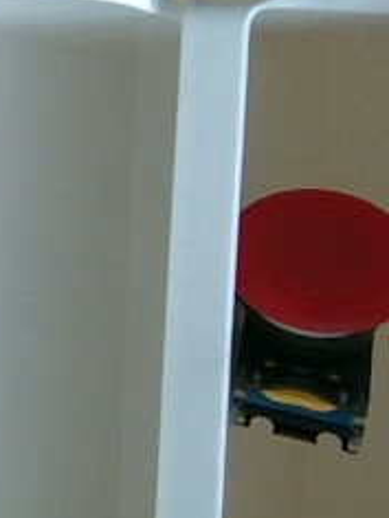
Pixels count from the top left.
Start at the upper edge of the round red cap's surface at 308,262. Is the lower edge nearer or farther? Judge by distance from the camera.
nearer
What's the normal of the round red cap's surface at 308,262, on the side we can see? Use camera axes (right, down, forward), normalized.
(0.00, -0.26, -0.97)
